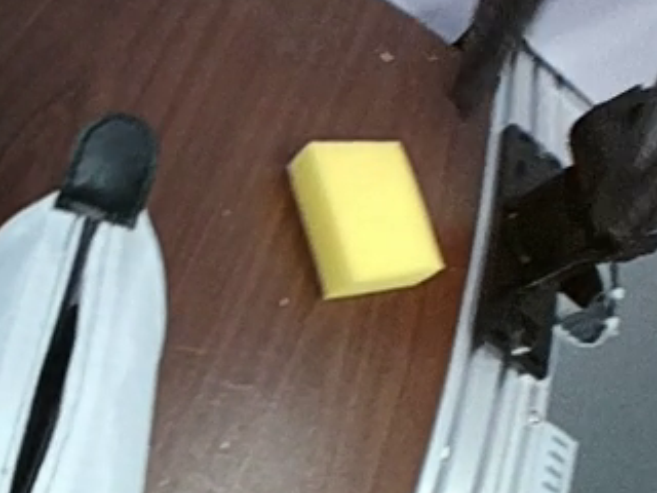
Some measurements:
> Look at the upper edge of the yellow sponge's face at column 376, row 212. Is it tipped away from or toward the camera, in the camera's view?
Away from the camera.
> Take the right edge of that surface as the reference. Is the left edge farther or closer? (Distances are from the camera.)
Closer.
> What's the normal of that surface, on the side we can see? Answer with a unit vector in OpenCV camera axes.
[0.50, -0.37, -0.78]
